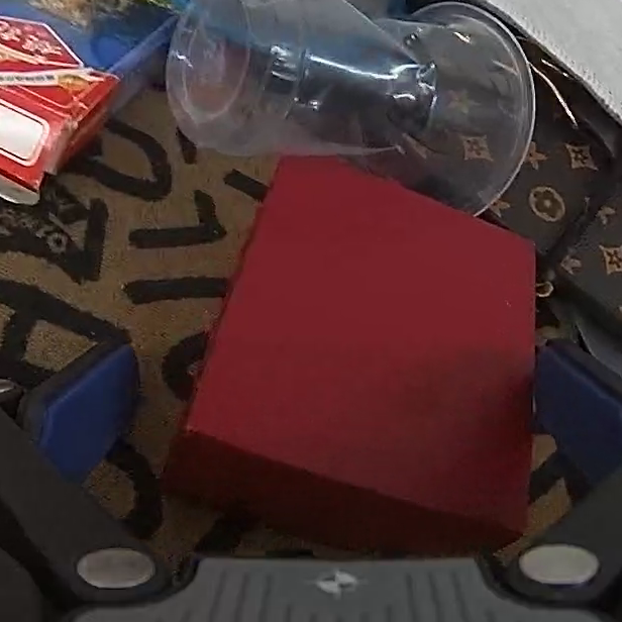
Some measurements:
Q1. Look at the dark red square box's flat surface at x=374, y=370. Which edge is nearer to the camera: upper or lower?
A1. lower

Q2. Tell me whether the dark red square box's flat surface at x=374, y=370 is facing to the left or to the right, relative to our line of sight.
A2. right

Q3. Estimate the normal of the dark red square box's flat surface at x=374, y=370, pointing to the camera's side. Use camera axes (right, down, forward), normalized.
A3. (0.30, -0.53, -0.79)

